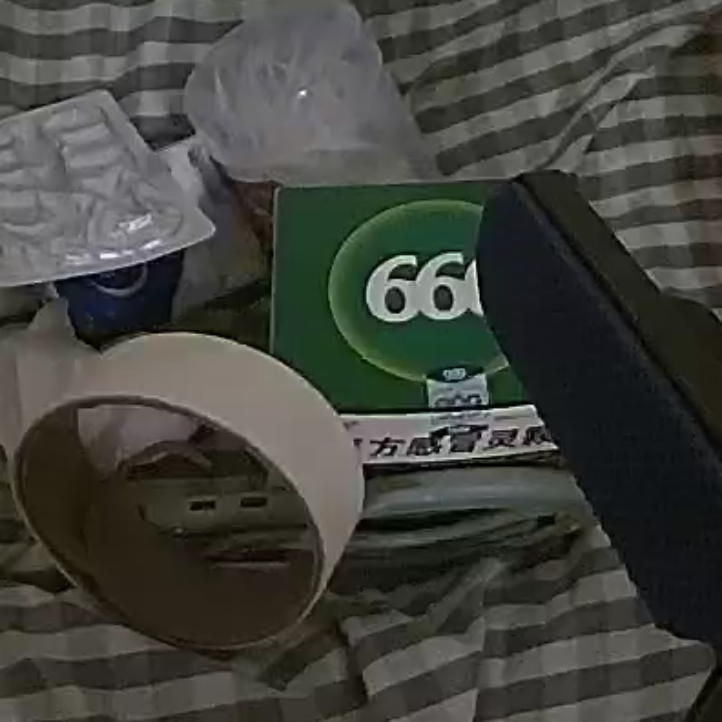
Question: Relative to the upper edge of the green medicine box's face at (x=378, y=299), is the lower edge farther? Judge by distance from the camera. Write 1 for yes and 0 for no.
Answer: 0

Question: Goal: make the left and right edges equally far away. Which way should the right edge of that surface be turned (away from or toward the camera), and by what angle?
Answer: Turn it toward the camera by 4°.

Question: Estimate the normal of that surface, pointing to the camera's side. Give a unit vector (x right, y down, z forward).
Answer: [0.05, -0.43, -0.90]

